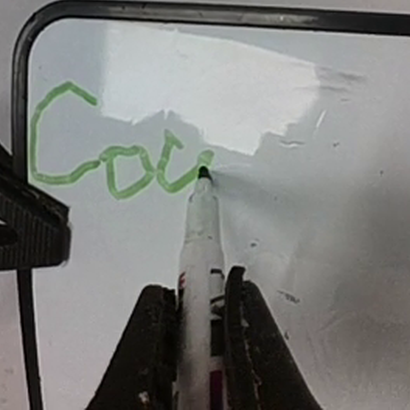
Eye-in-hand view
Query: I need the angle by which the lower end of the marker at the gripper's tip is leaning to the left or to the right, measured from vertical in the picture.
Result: left by 1°
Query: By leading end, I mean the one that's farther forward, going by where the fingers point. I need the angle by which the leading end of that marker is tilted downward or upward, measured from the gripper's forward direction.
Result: down by 14°
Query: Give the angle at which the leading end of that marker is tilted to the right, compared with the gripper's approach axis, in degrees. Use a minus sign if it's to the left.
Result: 1
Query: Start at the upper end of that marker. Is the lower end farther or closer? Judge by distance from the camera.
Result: closer
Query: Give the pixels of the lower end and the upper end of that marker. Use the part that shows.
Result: x=199, y=409 and x=205, y=167
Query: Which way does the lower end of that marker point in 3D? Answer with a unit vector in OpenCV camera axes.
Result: x=-0.01, y=0.50, z=-0.87
